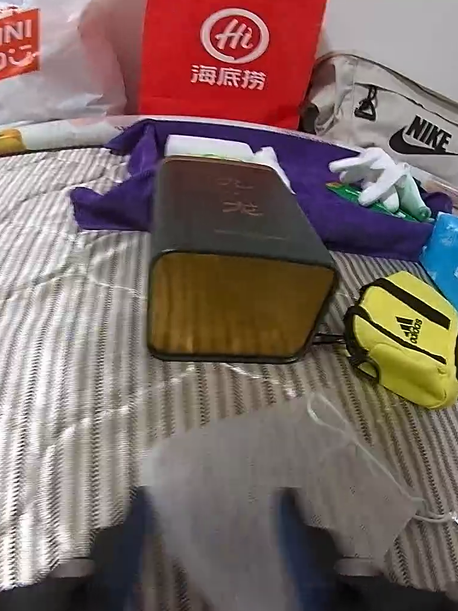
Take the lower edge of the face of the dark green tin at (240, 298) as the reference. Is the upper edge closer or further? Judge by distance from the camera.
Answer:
closer
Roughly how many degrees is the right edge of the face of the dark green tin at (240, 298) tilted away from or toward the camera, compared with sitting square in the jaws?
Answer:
5 deg away
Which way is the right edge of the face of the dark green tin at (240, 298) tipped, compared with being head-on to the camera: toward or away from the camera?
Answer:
away
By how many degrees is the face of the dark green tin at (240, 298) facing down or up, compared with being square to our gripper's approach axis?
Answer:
41 deg down
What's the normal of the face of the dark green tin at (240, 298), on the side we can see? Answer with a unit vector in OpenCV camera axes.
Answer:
[0.12, 0.66, -0.74]
